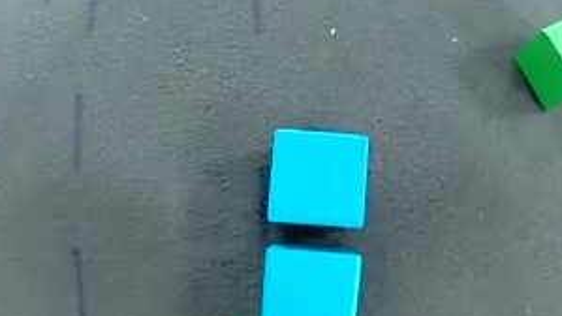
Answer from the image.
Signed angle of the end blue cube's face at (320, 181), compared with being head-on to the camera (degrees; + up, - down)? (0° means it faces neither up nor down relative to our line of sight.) 6
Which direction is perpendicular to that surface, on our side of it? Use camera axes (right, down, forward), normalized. (-0.07, -0.17, -0.98)
